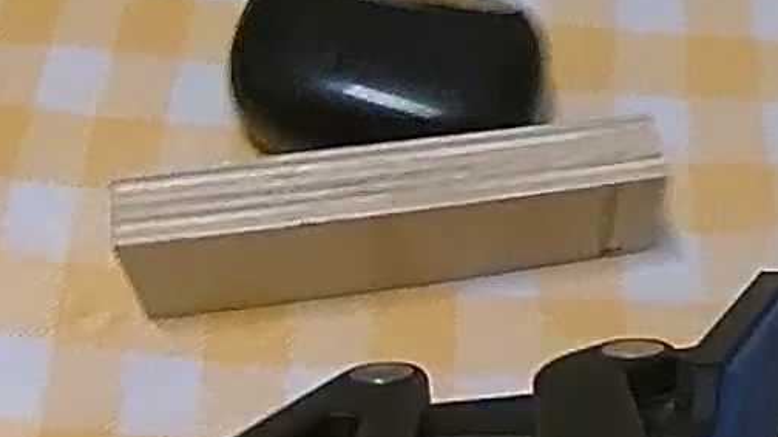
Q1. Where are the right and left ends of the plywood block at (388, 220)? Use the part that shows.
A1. (668, 182) and (113, 252)

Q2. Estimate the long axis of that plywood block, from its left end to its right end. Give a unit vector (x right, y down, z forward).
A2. x=0.99, y=-0.13, z=0.04

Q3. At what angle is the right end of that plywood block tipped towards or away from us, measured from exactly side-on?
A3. Away by 2°

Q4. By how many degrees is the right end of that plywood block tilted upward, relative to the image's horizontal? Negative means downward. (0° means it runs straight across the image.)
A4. 7

